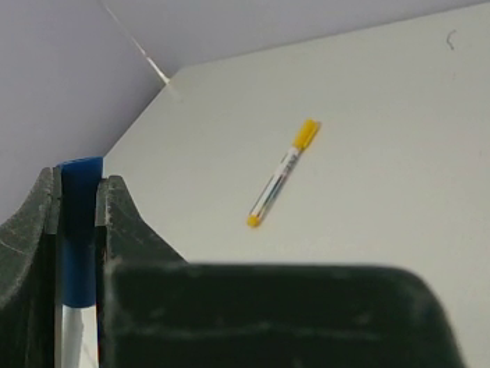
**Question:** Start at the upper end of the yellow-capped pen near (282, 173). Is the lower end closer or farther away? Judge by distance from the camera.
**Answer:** closer

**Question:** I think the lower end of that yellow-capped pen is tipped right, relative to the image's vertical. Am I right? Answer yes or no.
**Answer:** no

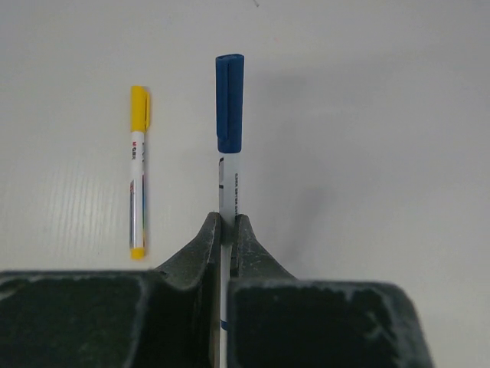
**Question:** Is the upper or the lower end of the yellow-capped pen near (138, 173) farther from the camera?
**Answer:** the upper end

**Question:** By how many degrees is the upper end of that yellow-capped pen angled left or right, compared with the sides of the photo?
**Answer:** right by 1°

